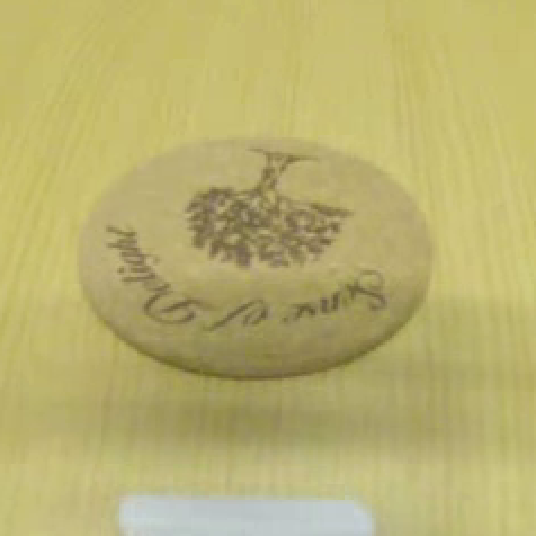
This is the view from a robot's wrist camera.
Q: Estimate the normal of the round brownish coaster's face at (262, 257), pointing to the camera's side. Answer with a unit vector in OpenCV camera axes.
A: [0.00, -0.65, -0.76]
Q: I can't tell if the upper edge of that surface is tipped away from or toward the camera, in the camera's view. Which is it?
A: Away.
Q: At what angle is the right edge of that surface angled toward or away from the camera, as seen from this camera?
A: 1 degree toward.
